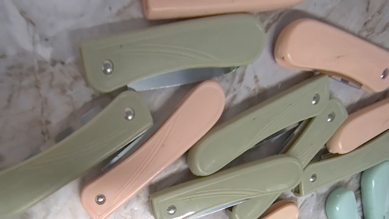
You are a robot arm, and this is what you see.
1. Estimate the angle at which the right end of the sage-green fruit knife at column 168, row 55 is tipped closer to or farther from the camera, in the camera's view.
25 degrees farther.
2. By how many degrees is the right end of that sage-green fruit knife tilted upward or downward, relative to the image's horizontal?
9 degrees up.
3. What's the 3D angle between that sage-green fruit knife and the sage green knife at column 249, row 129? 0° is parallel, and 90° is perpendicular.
15 degrees.
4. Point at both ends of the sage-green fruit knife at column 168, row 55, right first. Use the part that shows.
column 265, row 39 and column 84, row 69
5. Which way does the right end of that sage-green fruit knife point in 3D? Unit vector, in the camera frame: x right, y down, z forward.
[0.88, -0.13, 0.46]
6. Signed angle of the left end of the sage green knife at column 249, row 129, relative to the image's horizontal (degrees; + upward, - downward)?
-30
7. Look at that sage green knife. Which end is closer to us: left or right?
Left.
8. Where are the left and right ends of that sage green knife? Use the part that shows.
column 188, row 165 and column 330, row 82
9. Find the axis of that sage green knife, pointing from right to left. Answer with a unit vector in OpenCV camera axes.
[-0.80, 0.38, -0.46]
